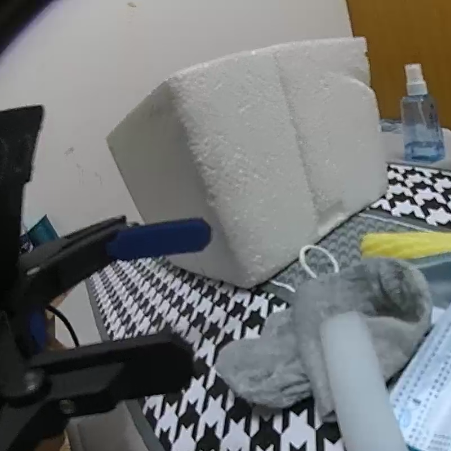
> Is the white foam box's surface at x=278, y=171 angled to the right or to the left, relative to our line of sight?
Right.
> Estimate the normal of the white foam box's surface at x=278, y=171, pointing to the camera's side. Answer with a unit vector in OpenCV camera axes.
[0.51, 0.08, -0.86]
